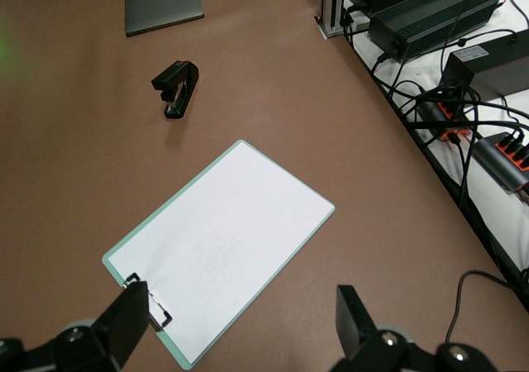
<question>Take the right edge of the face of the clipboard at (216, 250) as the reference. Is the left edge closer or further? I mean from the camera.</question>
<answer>Further</answer>
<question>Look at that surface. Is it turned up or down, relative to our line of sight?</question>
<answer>Up</answer>
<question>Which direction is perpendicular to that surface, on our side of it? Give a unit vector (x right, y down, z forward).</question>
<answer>x=-0.11, y=-0.52, z=-0.85</answer>
